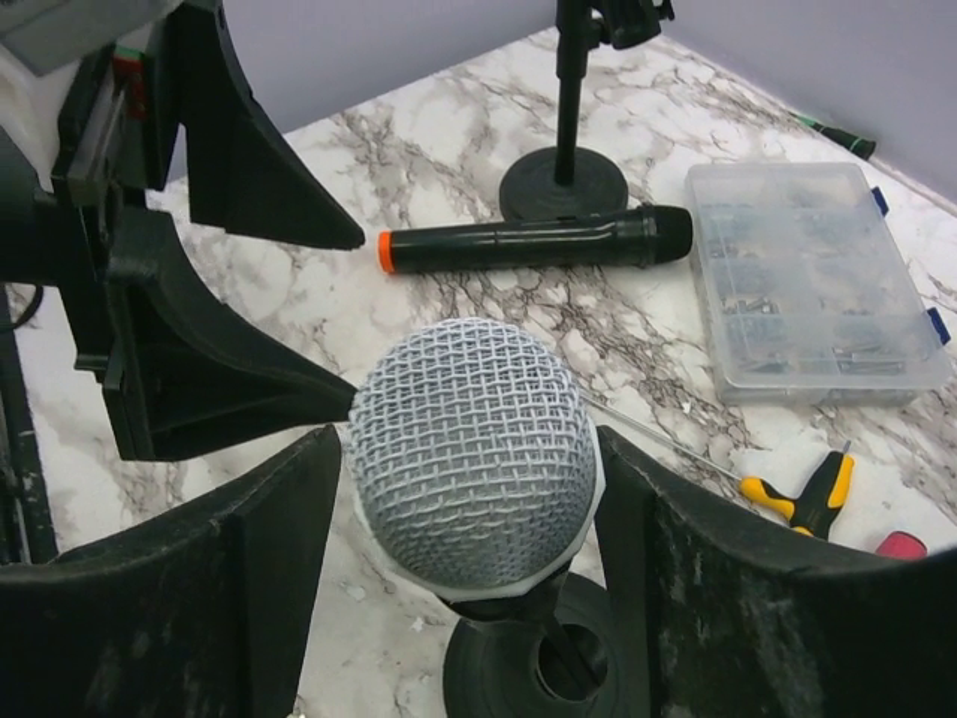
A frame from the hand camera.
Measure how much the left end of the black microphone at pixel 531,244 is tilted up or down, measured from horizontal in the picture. 3° down
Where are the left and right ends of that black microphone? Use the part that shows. 378,253 and 691,236
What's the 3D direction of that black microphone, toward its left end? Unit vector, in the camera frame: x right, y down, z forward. x=-0.99, y=0.03, z=0.12
